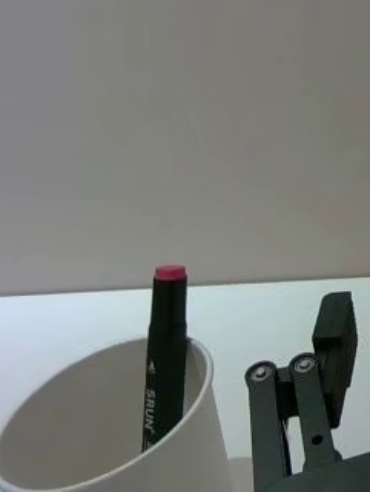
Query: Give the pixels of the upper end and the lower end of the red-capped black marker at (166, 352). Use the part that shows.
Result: (173, 265) and (158, 448)
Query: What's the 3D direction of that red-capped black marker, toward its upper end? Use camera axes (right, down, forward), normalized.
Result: [0.04, -0.99, -0.15]
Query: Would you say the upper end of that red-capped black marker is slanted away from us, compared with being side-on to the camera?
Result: No.
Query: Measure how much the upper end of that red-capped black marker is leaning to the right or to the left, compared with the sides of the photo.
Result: Right by 5°.
